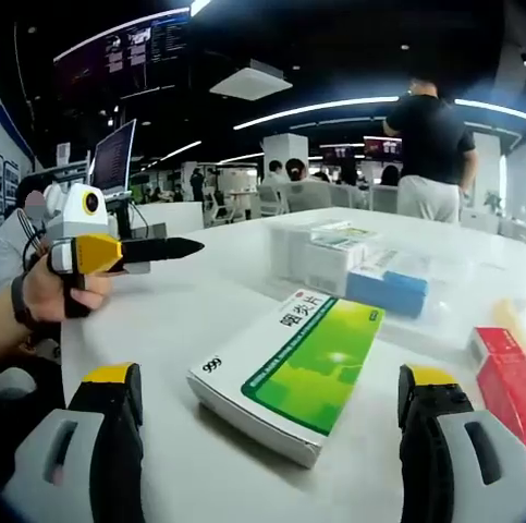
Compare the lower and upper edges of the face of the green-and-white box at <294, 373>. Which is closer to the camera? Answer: Lower.
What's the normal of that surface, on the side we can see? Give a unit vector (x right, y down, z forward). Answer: x=-0.04, y=-0.94, z=-0.33
